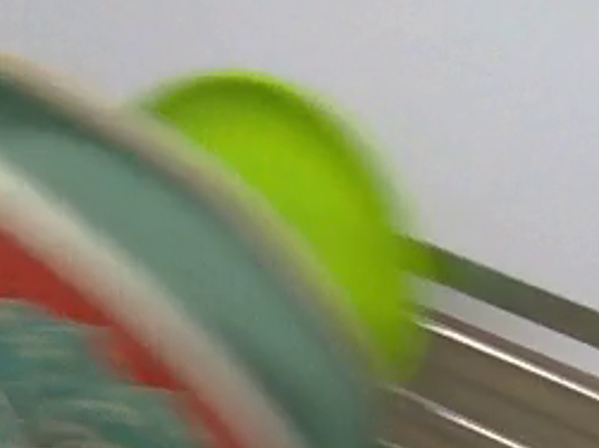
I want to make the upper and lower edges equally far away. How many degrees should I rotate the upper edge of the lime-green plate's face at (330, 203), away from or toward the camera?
turn it away from the camera by 2°
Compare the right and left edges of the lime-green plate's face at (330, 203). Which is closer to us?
the right edge
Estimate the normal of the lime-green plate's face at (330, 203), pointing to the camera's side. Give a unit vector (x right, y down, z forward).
[-0.44, 0.05, -0.90]
